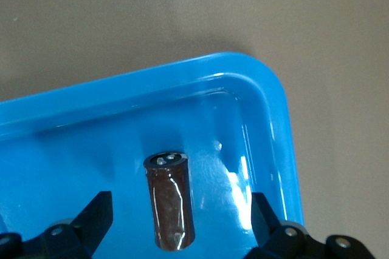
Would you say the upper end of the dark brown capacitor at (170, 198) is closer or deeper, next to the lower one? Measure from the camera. closer
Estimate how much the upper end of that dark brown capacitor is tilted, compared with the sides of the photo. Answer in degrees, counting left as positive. 6
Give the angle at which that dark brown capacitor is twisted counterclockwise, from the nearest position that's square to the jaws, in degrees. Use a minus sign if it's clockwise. 3
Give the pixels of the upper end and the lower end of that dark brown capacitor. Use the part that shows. (166, 152) and (176, 251)
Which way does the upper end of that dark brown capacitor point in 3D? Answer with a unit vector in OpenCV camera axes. x=-0.08, y=-0.98, z=-0.20
